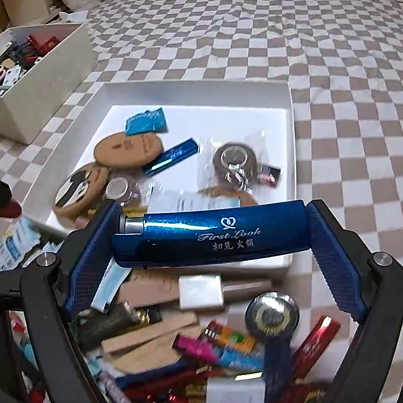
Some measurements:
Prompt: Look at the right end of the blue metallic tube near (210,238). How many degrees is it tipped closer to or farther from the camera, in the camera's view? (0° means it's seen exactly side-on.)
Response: farther from the camera by 3 degrees

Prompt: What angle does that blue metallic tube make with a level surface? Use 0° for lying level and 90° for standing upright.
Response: 7 degrees

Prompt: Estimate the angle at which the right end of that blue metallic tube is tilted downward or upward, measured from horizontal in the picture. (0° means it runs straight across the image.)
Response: upward by 5 degrees

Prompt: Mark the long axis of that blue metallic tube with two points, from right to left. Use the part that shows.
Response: (308,224) and (111,243)

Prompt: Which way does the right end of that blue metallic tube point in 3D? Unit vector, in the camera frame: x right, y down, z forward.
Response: [1.00, -0.09, 0.03]

